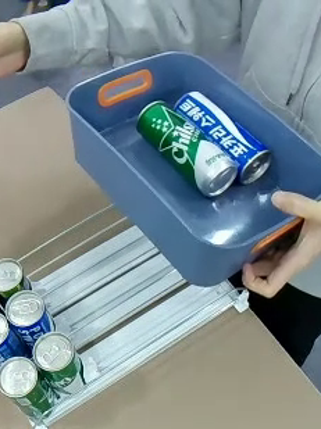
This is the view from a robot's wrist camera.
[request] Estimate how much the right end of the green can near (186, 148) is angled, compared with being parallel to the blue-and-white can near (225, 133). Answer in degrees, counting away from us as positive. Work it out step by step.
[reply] Ends: right (228, 187); left (142, 110)
Axis, left to right (right, down, forward): (0.62, 0.65, -0.45)
Other ends: right (264, 172); left (184, 94)
Other axis, left to right: (0.59, 0.70, -0.41)
Result: -2
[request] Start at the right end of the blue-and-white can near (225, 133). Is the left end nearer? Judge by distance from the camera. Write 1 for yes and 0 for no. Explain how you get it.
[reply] Ends: left (184, 94); right (264, 172)
Axis, right to left (right, down, forward): (-0.59, -0.70, 0.41)
Result: 0
